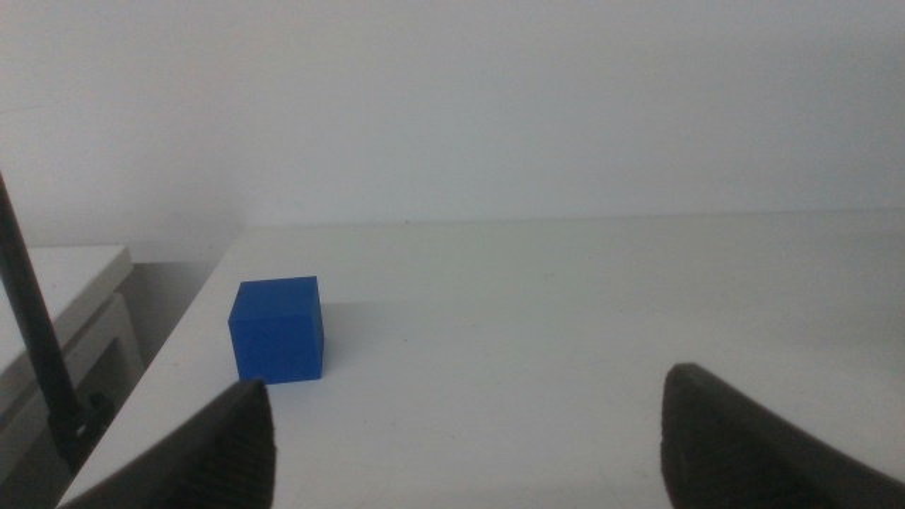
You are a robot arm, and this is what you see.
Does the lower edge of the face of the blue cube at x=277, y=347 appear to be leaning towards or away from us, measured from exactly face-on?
Away.

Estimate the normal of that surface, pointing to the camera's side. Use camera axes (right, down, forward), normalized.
(0.09, 0.50, -0.86)

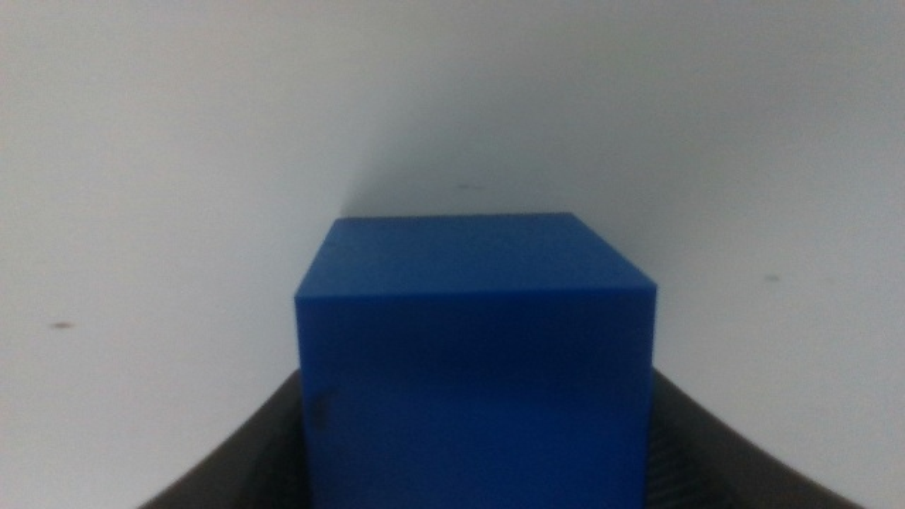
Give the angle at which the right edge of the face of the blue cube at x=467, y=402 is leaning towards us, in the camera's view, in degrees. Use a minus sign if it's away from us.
-5

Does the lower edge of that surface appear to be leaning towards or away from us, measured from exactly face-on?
Away.

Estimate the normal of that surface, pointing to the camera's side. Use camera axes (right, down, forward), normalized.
(0.06, 0.19, -0.98)

